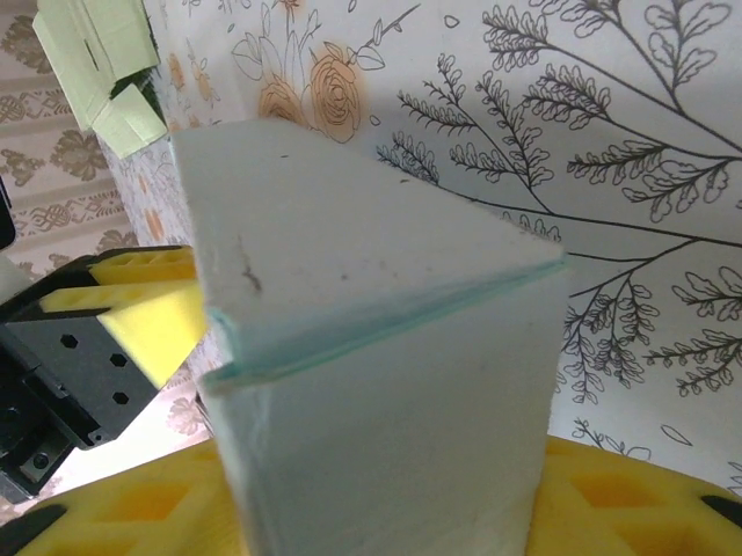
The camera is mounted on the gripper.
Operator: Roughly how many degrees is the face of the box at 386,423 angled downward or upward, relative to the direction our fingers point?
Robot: upward by 3°
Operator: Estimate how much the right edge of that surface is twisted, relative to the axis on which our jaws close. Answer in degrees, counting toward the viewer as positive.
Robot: -21
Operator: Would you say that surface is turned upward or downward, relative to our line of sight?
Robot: downward
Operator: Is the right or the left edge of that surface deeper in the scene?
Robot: the right edge
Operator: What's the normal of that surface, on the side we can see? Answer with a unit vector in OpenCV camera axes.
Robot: x=0.36, y=0.34, z=-0.87
